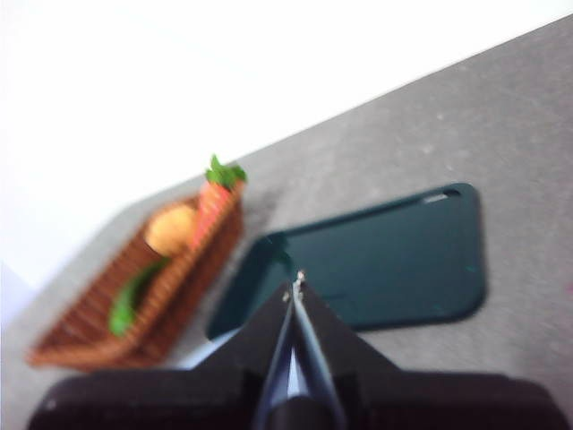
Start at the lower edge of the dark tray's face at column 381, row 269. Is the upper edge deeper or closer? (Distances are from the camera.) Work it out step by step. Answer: Normal (right, down, forward): (-0.50, -0.76, -0.41)
Result: deeper
